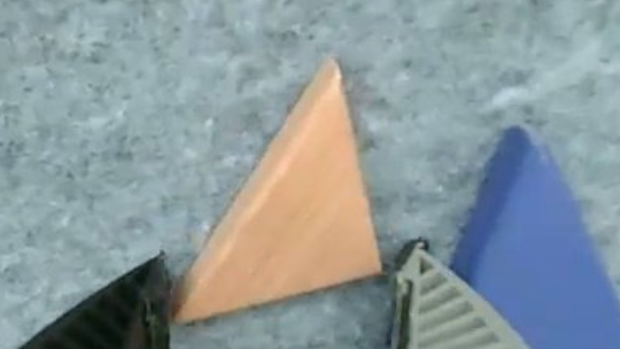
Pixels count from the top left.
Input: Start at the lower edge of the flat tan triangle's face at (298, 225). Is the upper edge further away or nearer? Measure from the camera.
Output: Nearer
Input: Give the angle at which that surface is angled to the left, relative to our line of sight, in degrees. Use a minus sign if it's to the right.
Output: -6
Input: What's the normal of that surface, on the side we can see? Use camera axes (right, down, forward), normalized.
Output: [0.11, 0.41, -0.91]
